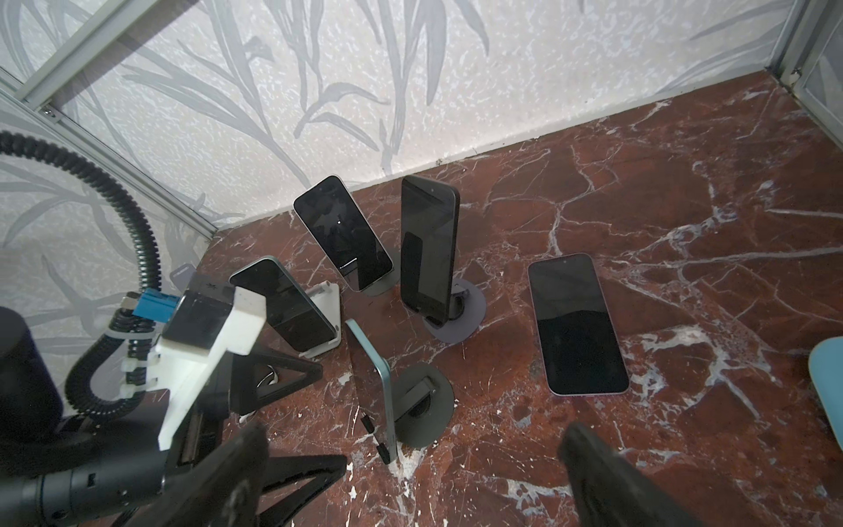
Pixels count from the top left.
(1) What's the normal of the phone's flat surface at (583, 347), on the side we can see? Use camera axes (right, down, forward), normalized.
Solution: x=-0.39, y=-0.51, z=-0.76
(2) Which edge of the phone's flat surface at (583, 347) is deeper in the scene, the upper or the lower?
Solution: Upper
